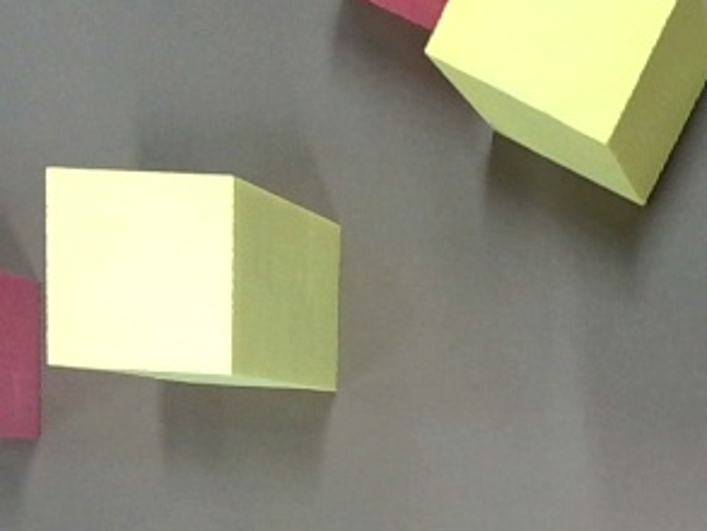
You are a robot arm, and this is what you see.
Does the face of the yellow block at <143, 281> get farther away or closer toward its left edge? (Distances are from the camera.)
Farther away.
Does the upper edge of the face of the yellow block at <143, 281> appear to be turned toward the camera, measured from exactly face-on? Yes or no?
No.
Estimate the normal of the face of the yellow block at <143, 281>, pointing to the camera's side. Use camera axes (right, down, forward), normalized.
x=-0.43, y=-0.19, z=-0.88
